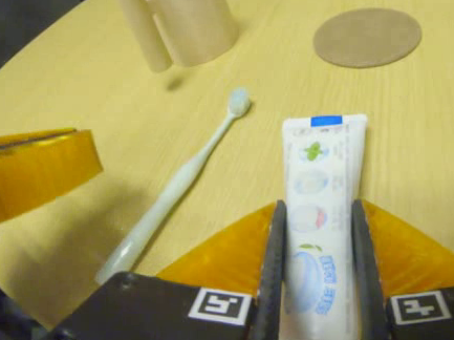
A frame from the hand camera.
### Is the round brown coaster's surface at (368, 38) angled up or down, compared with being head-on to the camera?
Up.

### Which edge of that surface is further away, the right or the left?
The left edge.

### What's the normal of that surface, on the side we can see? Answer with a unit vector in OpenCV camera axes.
[-0.40, -0.53, -0.75]

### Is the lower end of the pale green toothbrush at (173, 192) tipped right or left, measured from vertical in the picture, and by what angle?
Left by 37°.

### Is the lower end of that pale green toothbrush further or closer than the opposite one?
Closer.

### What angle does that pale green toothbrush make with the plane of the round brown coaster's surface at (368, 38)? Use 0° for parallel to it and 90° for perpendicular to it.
1°.

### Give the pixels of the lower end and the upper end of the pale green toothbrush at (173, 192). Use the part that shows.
(105, 287) and (252, 94)

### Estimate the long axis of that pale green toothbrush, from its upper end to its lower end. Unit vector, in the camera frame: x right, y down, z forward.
[-0.52, 0.80, -0.31]

